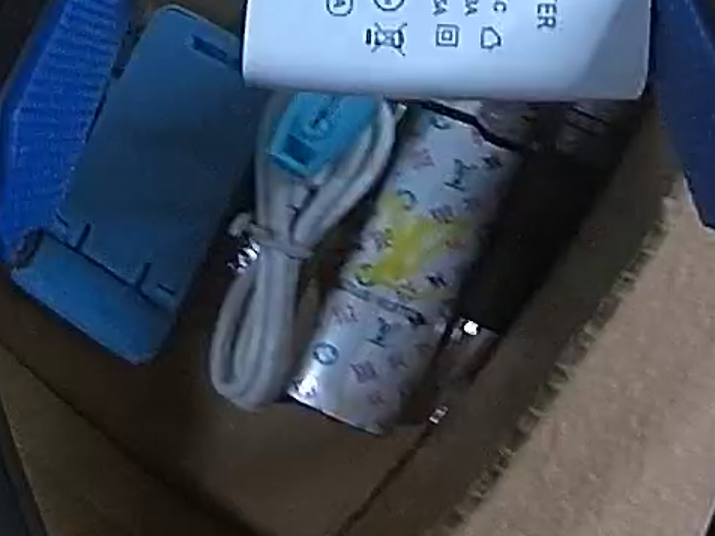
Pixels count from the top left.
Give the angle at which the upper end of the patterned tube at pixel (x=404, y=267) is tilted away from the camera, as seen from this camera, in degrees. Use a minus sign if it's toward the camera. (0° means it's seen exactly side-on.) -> -4
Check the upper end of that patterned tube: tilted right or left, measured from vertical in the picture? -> right
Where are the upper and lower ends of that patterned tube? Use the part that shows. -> (x=468, y=108) and (x=335, y=421)
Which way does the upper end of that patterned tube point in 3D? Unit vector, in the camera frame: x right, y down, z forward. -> x=0.37, y=-0.93, z=-0.08
